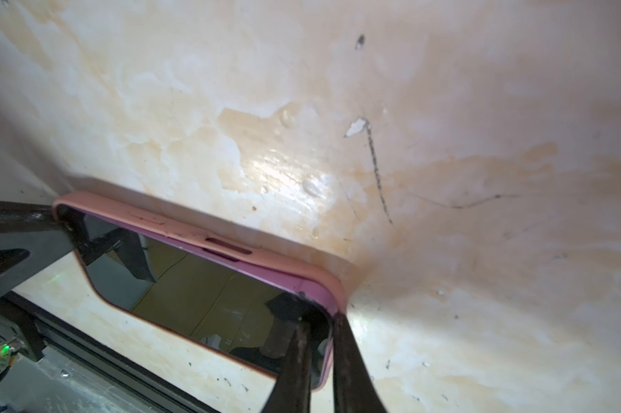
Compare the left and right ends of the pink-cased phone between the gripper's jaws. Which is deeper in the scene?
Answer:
The left end.
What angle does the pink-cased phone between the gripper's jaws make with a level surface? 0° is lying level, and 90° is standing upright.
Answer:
0 deg.
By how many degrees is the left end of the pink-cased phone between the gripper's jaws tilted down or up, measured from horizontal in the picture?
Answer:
Up by 20 deg.
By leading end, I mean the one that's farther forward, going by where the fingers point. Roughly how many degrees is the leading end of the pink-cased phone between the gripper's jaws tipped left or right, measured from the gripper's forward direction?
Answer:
Left by 74 deg.
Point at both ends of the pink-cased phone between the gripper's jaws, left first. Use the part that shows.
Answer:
[61, 192] and [349, 296]
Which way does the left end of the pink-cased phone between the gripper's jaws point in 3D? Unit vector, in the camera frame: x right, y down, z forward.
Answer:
(-0.94, -0.27, 0.20)
